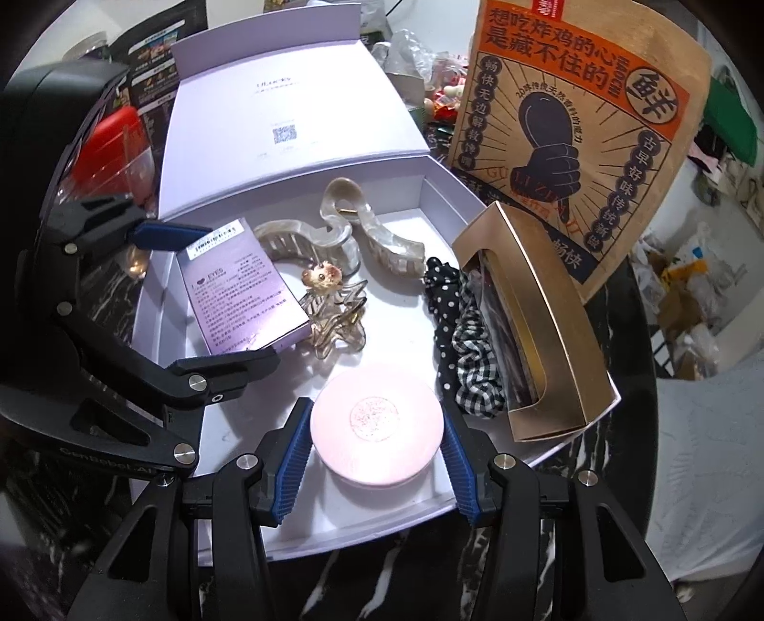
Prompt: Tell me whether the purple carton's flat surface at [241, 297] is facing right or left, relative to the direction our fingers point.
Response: Right

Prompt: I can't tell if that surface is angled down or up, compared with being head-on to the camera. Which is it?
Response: Up

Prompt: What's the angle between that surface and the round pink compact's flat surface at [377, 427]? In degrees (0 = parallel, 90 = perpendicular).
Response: 14 degrees

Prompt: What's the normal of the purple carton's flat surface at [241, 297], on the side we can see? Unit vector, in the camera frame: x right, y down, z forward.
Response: [0.15, -0.51, -0.84]

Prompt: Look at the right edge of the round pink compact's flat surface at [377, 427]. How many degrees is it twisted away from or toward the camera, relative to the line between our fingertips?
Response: Toward the camera by 2 degrees

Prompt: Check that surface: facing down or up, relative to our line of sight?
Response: Up

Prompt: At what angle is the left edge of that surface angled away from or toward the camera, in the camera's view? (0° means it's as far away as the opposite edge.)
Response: Away from the camera by 1 degree

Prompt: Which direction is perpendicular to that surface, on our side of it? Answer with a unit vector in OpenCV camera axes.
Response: [-0.01, -0.67, -0.74]

